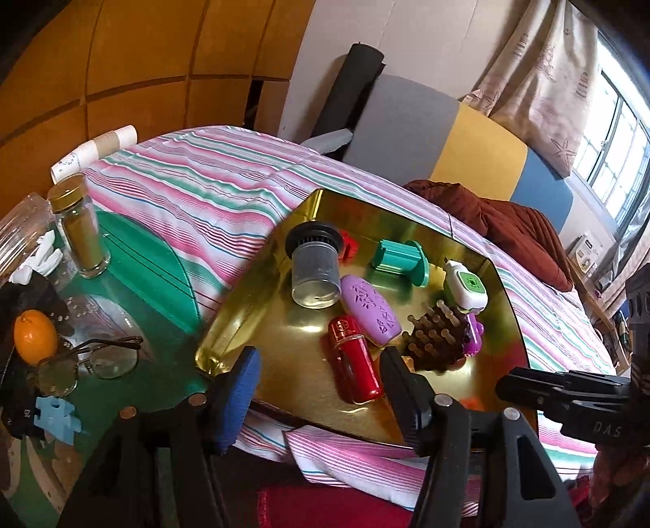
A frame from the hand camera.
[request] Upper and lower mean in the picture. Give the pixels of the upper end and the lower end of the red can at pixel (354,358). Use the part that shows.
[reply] (338,316) and (368,401)
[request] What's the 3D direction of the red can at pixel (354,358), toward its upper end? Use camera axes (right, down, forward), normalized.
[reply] [-0.28, -0.76, 0.59]
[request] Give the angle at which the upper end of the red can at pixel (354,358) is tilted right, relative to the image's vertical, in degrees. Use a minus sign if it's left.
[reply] -19
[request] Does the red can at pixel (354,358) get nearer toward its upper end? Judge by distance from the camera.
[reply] no
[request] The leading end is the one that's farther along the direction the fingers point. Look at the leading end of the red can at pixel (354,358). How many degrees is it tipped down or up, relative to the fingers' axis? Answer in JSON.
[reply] {"direction": "up", "degrees": 41}
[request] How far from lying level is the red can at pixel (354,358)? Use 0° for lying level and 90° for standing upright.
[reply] 5°
